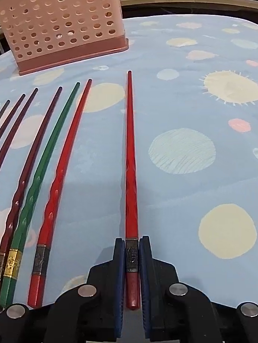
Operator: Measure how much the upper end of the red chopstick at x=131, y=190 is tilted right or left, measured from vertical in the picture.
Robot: Left by 1 degree
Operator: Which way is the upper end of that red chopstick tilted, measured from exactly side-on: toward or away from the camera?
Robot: Away from the camera
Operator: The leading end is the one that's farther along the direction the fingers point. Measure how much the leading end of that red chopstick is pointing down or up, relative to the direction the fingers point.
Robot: Up by 38 degrees
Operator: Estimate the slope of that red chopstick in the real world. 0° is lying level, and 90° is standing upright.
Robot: 2 degrees
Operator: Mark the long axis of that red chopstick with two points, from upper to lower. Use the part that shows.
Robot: x=129, y=71 and x=133, y=309
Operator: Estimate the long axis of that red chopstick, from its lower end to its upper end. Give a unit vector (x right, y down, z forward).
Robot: (-0.01, -0.75, 0.66)
